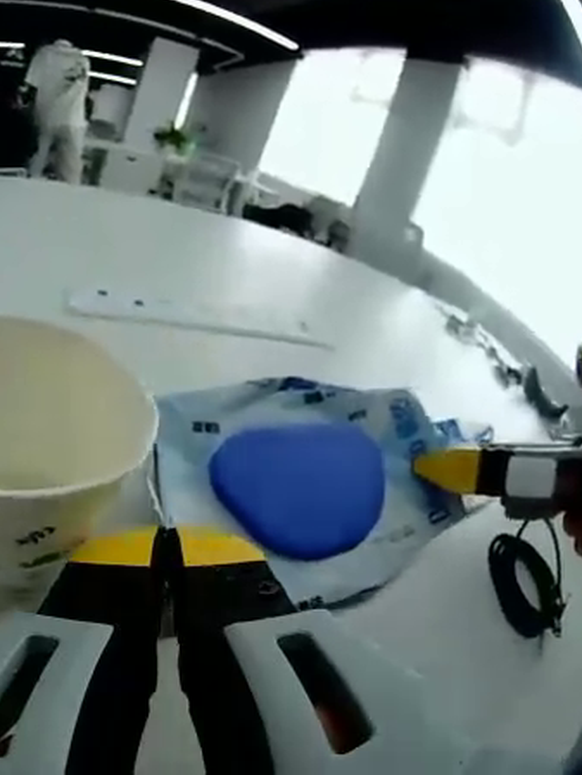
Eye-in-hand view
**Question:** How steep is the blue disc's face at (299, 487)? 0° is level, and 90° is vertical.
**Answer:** 12 degrees

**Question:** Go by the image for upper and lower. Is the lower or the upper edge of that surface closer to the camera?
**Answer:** lower

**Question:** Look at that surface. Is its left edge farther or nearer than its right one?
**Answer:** nearer

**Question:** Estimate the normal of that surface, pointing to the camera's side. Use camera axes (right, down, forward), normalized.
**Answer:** (0.43, -0.63, -0.65)

